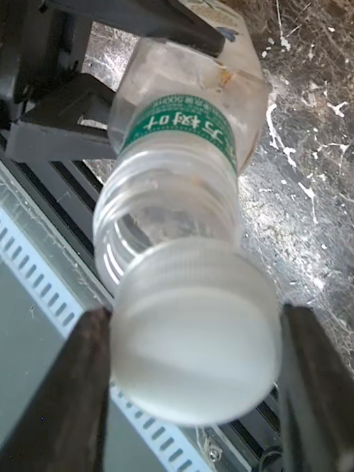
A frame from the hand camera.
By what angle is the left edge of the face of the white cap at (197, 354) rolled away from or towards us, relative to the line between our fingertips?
towards us by 1 degree
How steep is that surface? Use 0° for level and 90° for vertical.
20 degrees
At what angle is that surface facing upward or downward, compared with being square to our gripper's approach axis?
upward by 17 degrees
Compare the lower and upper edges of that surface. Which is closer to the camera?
the upper edge
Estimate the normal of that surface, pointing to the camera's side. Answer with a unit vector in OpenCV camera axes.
[-0.03, 0.45, -0.89]
